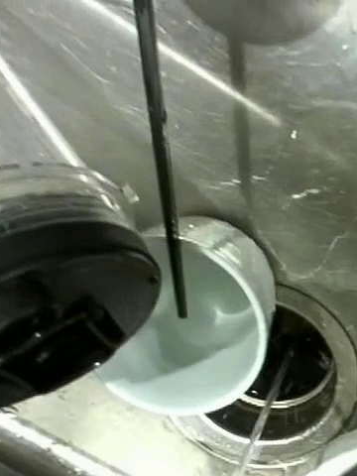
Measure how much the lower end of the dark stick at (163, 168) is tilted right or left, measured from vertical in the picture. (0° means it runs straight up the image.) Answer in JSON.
{"direction": "right", "degrees": 7}

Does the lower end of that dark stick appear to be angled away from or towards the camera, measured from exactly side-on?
away

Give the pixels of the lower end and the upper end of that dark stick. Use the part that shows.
(183, 318) and (142, 0)

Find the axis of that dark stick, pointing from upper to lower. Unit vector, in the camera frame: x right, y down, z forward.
[0.09, 0.96, 0.26]

